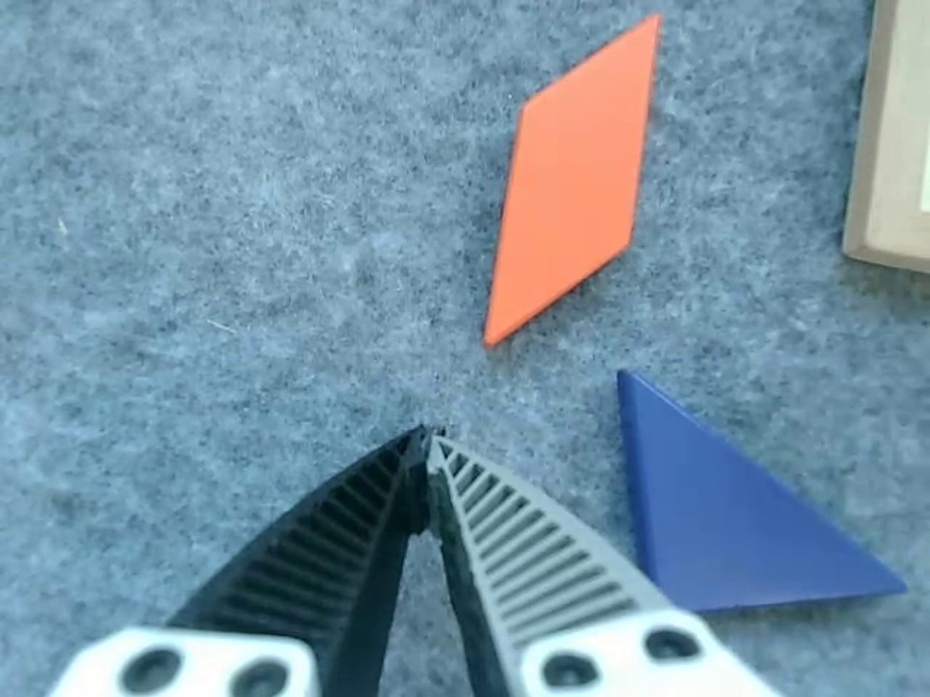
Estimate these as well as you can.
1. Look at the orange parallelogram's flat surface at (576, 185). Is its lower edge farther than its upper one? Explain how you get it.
Normal (right, down, forward): (-0.02, -0.08, -1.00)
Result: nope
